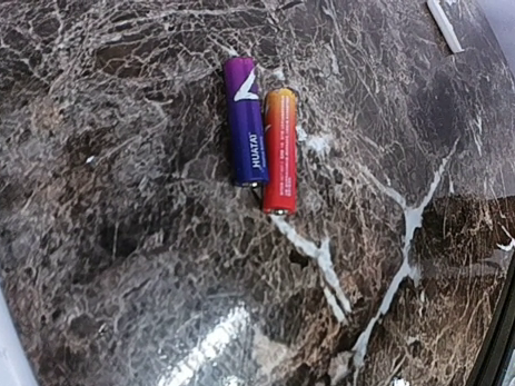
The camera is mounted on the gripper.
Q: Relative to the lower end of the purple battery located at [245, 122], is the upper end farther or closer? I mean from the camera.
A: farther
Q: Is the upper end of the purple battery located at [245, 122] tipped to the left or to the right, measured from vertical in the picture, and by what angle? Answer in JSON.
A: {"direction": "left", "degrees": 8}
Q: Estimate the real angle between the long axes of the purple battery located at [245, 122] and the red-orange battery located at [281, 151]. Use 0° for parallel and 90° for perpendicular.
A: 12°
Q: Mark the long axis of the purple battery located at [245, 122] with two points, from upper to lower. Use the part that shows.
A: [236, 58] and [254, 186]
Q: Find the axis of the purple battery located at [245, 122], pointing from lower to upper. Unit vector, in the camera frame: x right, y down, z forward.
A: [-0.14, -0.97, 0.19]
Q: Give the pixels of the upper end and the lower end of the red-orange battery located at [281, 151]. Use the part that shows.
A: [281, 89] and [280, 213]
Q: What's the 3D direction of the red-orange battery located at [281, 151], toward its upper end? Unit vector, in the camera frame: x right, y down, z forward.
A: [0.02, -0.95, 0.31]
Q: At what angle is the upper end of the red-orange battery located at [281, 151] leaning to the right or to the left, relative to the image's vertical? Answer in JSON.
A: {"direction": "none", "degrees": 0}
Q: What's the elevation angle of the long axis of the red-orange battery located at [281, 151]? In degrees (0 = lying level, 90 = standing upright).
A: 0°
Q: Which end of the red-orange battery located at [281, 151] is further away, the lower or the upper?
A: upper
